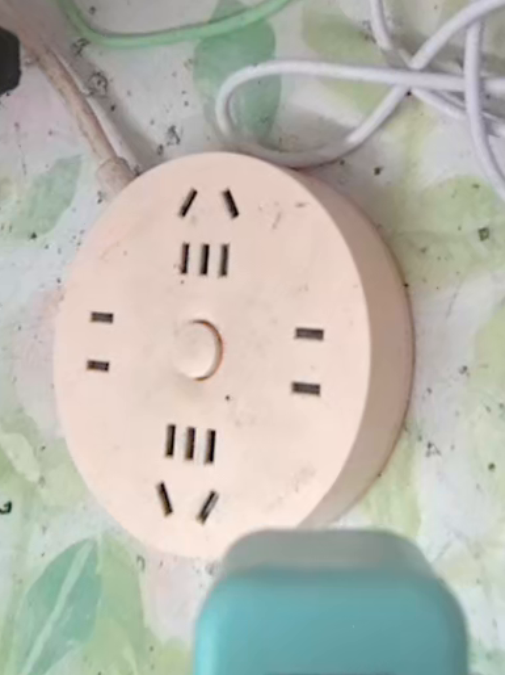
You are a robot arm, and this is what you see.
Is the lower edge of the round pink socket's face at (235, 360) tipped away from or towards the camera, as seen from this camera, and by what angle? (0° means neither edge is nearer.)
0°

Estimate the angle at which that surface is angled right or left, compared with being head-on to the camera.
30° left

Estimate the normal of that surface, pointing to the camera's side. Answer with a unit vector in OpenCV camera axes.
[-0.49, -0.03, -0.87]

